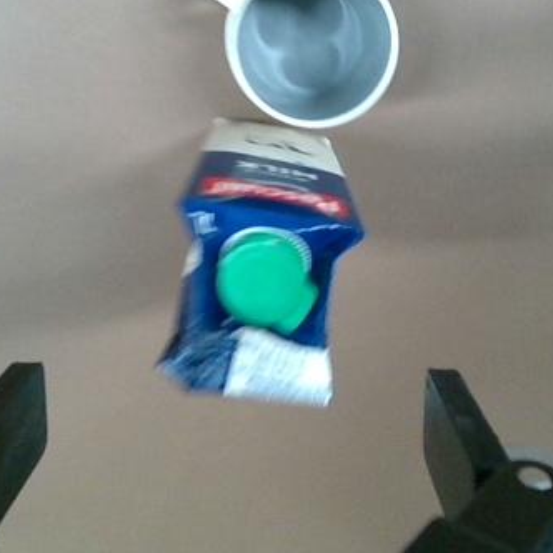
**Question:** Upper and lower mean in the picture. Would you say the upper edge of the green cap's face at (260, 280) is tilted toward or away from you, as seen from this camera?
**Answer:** Toward.

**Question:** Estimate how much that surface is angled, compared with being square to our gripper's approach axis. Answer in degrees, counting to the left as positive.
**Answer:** -3

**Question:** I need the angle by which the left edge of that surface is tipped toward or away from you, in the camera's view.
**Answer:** 2° toward.

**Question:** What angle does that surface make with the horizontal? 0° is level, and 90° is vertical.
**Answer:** 11°.

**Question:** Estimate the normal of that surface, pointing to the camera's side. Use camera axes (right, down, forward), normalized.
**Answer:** (0.05, 0.22, -0.97)

